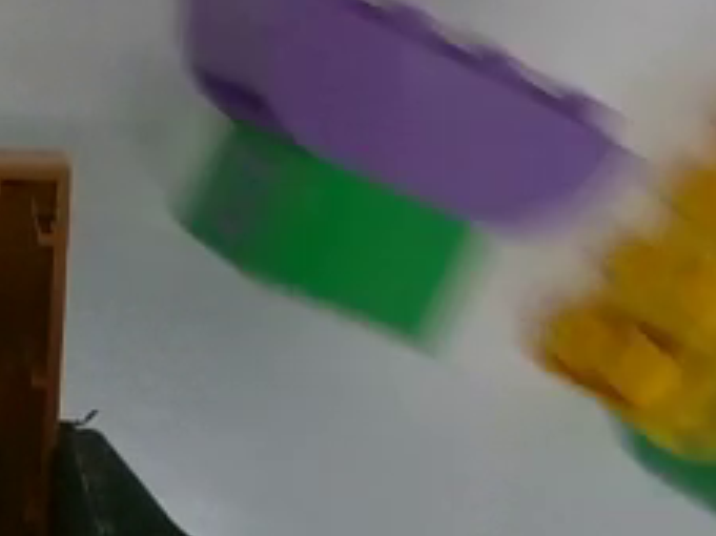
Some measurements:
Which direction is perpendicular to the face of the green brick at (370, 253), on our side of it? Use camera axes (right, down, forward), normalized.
(0.44, 0.29, -0.85)
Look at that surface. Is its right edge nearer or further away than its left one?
Further away
